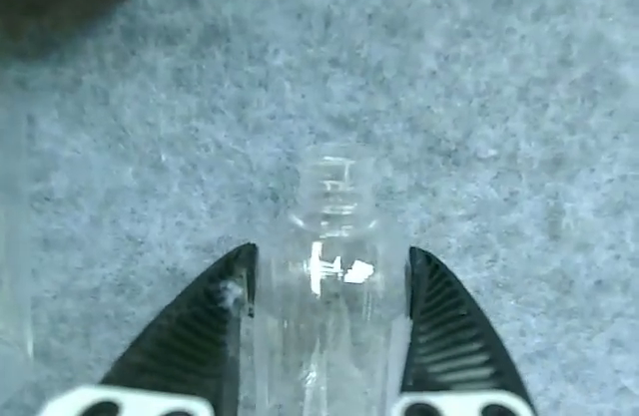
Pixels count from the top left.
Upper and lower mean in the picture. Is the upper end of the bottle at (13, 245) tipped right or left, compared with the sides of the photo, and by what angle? left by 2°
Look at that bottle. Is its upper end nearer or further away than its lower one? nearer
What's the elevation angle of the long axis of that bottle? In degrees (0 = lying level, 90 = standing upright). 0°
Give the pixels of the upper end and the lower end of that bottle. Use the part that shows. (11, 96) and (19, 400)
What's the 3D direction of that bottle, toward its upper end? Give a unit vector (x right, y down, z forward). [0.20, -0.90, -0.38]
